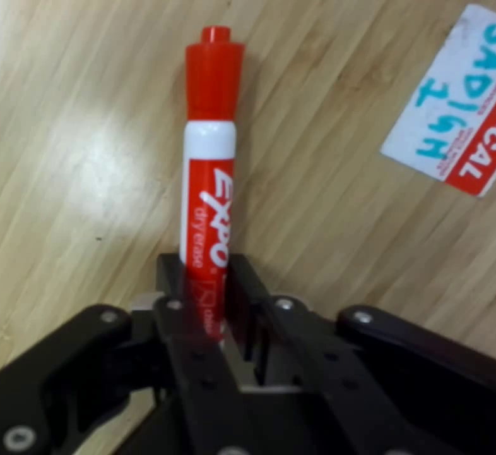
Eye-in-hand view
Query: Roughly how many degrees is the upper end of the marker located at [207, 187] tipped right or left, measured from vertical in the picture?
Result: 2° right.
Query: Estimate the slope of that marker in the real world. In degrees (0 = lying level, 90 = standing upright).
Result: 1°.
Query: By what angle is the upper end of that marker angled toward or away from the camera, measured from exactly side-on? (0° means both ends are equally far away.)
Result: 9° toward.
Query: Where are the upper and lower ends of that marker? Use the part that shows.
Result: [213, 26] and [203, 337]
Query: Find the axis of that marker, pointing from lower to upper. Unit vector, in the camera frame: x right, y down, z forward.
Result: [0.05, -0.97, -0.22]
